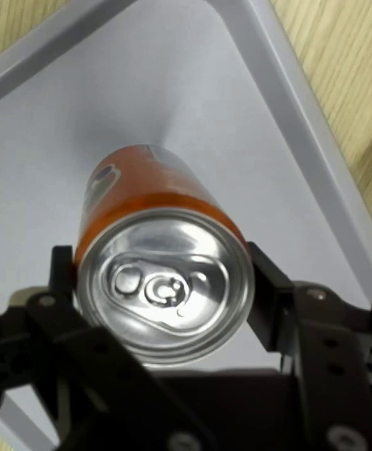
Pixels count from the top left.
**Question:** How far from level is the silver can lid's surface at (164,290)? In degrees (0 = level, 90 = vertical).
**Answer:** 12 degrees.

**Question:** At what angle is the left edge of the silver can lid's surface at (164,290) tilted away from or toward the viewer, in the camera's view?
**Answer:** Toward the viewer by 7 degrees.

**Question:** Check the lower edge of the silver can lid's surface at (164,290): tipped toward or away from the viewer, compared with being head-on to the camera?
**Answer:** Away from the viewer.

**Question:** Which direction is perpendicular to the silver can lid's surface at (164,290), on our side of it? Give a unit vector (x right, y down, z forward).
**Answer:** x=0.16, y=0.21, z=-0.96

